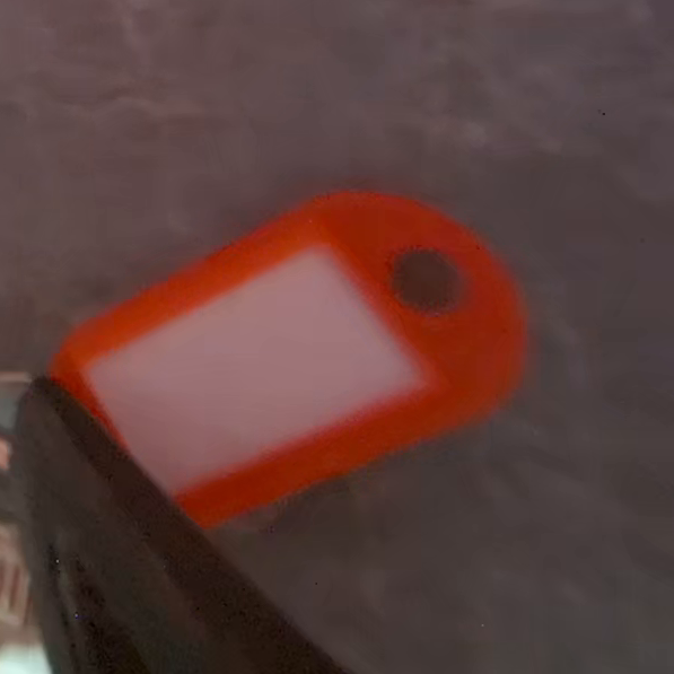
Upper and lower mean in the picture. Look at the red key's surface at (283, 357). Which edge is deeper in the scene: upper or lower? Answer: the lower edge
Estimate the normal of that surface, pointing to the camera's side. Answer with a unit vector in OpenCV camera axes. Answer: [0.19, 0.25, -0.95]
